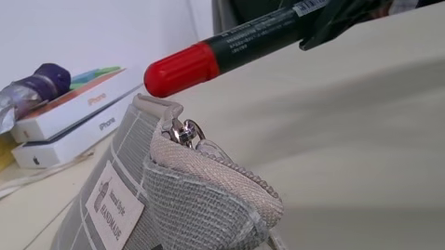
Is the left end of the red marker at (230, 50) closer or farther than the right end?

closer

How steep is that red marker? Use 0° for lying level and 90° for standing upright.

1 deg

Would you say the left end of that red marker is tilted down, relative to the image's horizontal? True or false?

true

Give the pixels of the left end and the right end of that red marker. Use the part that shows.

(146, 86) and (329, 7)

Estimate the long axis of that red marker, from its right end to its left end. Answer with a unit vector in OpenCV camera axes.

(-0.82, 0.37, -0.44)

